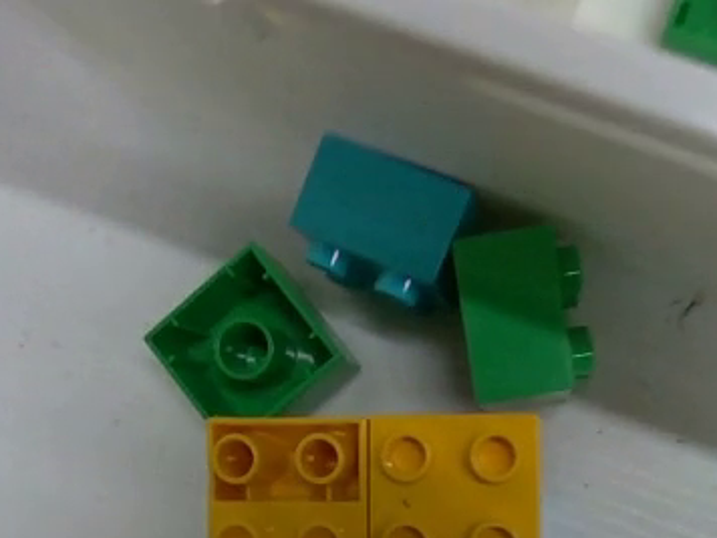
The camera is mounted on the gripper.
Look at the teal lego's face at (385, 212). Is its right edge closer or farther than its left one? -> closer
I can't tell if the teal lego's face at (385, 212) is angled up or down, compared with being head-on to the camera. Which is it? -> up
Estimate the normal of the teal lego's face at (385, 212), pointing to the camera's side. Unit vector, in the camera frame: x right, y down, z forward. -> [-0.27, -0.15, -0.95]
